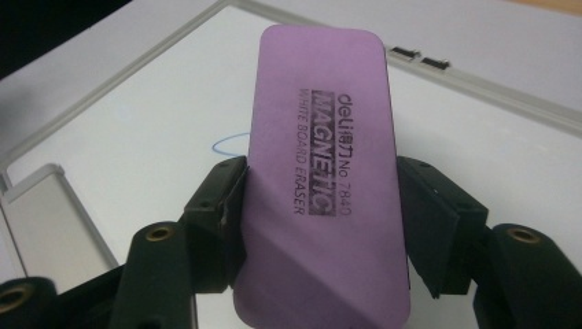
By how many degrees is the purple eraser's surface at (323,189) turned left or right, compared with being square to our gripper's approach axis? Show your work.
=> Normal (right, down, forward): [-0.01, -0.32, -0.95]
Fingers: [-0.01, -0.31, 0.95]
Result: Left by 1°.
